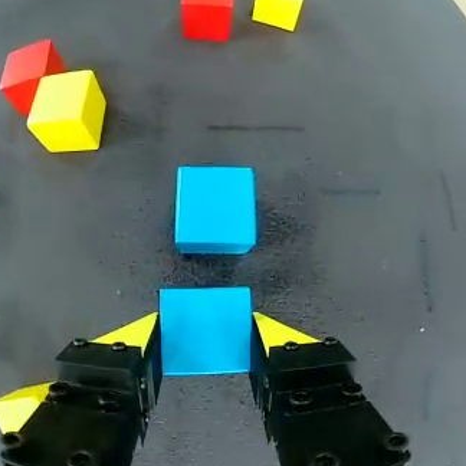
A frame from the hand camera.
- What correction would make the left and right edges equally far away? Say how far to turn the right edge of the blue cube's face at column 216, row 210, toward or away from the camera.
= turn it toward the camera by 3 degrees
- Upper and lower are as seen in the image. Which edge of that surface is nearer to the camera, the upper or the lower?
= lower
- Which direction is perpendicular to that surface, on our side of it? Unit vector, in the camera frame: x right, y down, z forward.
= x=0.10, y=-0.18, z=-0.98
